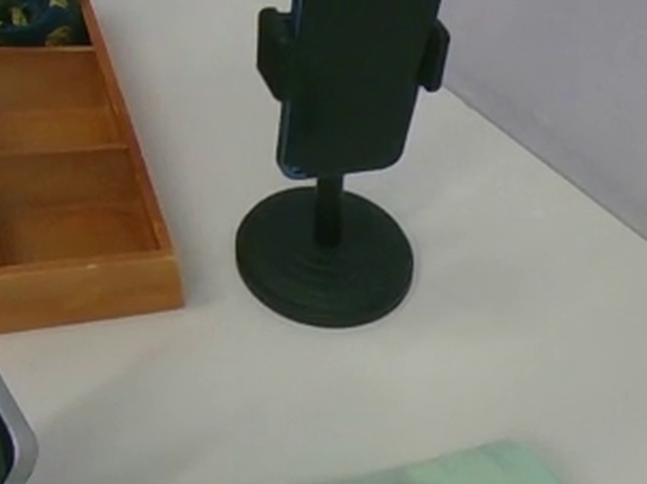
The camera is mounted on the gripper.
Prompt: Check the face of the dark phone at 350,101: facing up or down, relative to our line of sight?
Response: Down

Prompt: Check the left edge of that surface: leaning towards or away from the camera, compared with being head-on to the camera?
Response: Towards

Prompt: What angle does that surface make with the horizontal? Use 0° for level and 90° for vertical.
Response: 87 degrees

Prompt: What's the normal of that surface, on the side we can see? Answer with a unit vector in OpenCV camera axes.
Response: [0.40, 0.73, -0.56]

